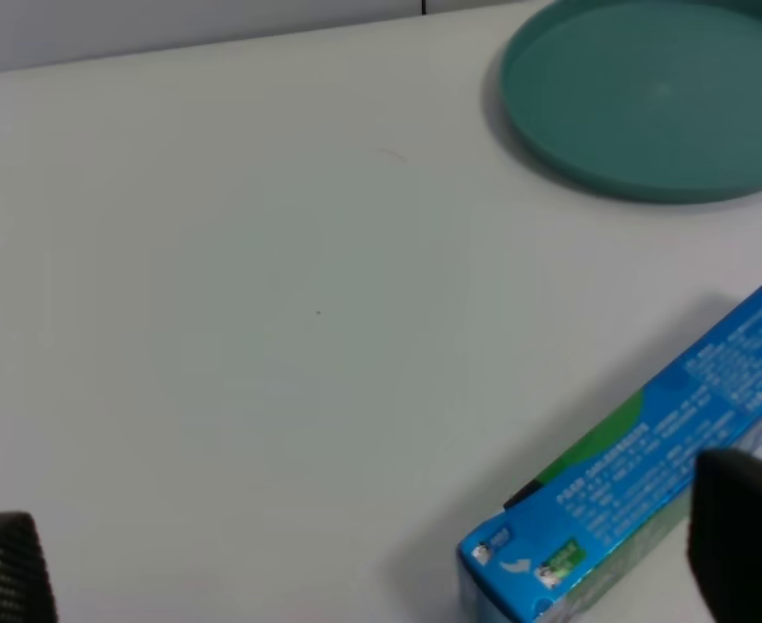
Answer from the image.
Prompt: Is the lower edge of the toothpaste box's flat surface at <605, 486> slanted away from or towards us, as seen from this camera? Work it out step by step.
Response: Normal (right, down, forward): x=-0.06, y=-0.59, z=-0.80
Result: towards us

